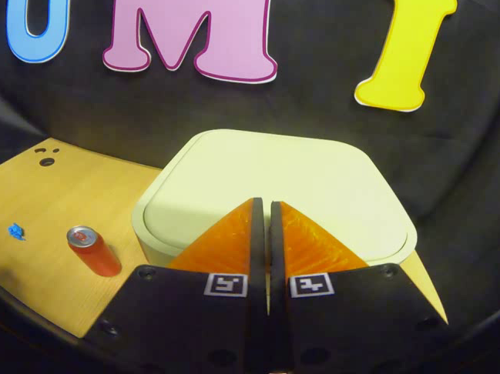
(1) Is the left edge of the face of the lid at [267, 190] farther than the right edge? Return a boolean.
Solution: False
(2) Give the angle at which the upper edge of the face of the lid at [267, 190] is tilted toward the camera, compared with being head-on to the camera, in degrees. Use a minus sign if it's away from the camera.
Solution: -50
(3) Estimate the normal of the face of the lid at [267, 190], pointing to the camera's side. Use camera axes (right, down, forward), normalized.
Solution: (0.08, -0.77, -0.63)
